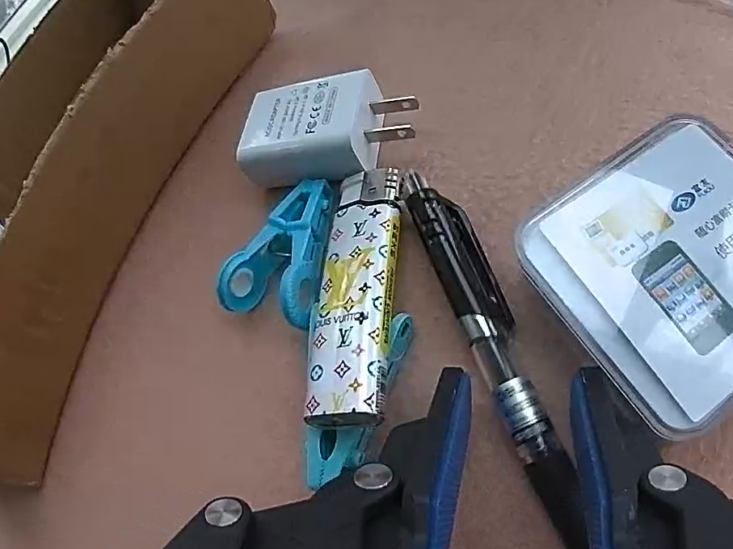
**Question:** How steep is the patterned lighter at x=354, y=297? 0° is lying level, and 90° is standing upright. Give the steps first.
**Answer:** Ends: lower x=341, y=430; upper x=375, y=165
Axis, upper to lower (right, down, forward): x=-0.11, y=0.84, z=-0.53
Up: x=-0.36, y=-0.37, z=-0.86
Result: 11°

